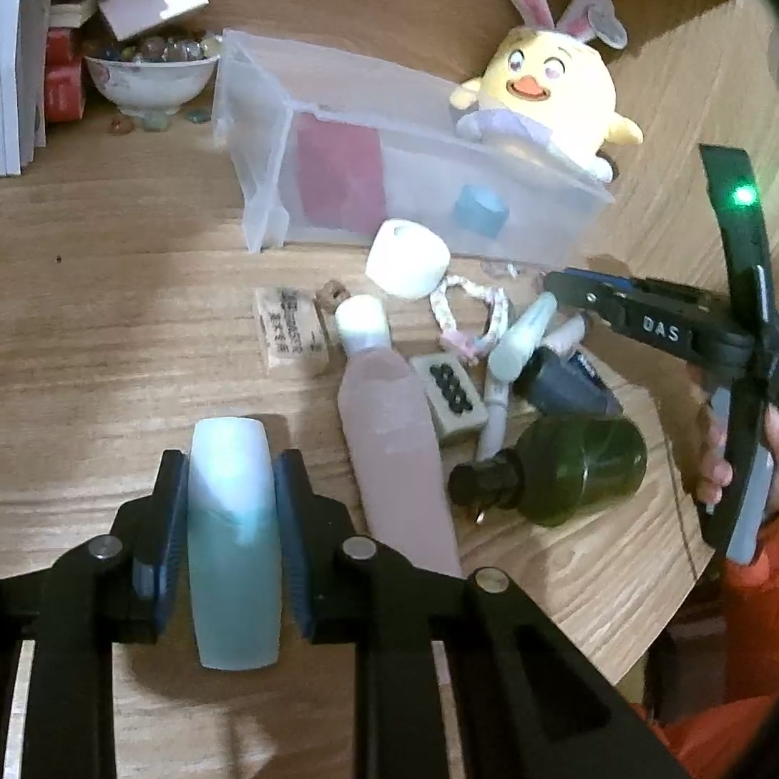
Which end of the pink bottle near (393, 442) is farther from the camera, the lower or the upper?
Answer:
The upper end.
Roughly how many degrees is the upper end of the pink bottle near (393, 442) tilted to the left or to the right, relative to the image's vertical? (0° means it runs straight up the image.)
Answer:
15° to the left.
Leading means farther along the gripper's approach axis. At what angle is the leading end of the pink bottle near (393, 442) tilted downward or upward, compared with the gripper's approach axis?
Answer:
40° upward.
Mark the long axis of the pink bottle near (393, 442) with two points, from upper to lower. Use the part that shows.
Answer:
(348, 298) and (427, 586)
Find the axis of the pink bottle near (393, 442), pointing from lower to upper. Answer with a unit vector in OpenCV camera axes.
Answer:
(-0.28, -0.86, 0.42)
